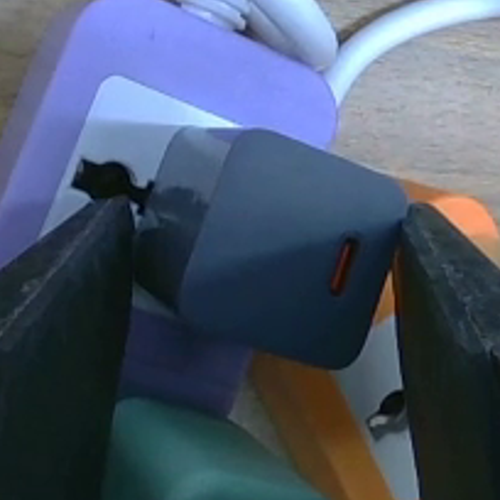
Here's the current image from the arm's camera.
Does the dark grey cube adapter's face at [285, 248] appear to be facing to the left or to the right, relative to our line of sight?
Right

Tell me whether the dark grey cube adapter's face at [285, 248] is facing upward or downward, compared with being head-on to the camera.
Down

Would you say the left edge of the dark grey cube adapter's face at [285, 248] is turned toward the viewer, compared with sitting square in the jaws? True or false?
True

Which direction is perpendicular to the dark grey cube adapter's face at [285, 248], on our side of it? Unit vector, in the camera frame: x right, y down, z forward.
x=0.30, y=0.21, z=-0.93

